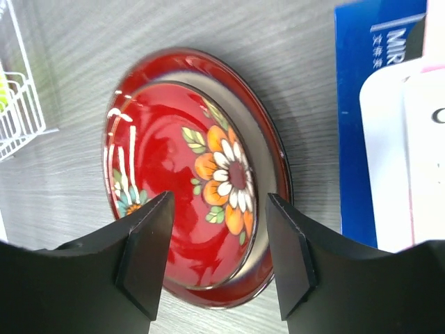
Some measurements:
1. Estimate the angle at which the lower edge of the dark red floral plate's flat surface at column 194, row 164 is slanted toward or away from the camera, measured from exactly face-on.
Away from the camera by 13°
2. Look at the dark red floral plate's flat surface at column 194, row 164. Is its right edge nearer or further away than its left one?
Nearer
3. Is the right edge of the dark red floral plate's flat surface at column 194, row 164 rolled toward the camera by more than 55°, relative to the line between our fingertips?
No
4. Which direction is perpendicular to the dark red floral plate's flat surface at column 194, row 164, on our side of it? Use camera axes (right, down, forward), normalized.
[-0.61, 0.17, -0.77]
